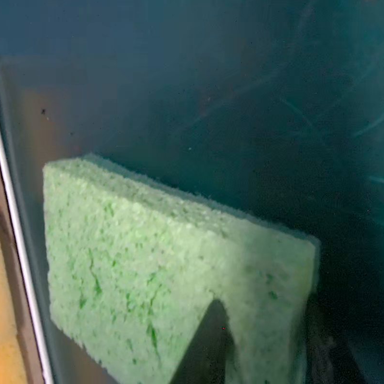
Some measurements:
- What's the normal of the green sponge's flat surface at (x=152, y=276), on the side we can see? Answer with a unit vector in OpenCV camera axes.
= (-0.67, 0.19, -0.72)
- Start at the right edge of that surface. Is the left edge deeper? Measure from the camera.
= yep
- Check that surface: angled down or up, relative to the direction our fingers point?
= up
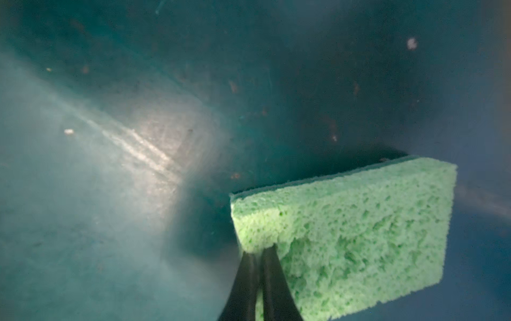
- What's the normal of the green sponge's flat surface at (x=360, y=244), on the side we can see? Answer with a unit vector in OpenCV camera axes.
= (0.15, 0.24, -0.96)
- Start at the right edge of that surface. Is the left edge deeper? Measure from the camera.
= nope
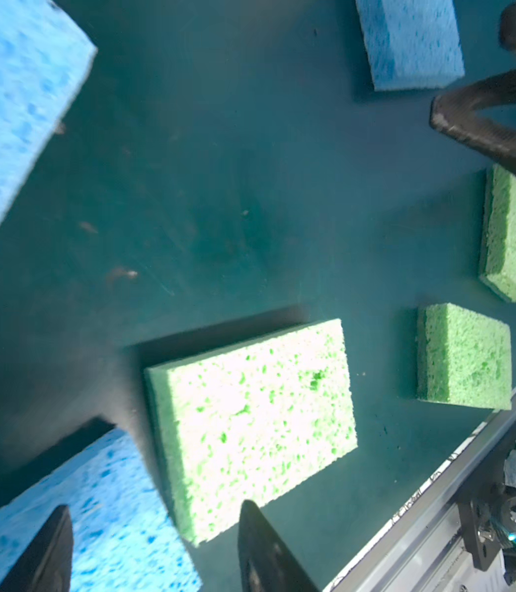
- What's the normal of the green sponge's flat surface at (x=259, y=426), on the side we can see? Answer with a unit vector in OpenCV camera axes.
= (0.71, -0.12, -0.69)
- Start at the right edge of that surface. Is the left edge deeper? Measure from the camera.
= nope
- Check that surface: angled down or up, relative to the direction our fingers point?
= up
